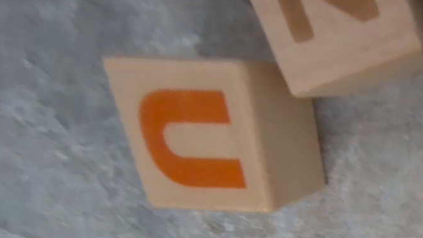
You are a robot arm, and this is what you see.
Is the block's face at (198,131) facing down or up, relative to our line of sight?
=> Down
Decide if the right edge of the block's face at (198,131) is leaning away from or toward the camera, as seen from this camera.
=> Toward
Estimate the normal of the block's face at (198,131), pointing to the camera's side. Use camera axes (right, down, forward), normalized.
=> (-0.57, 0.14, -0.81)
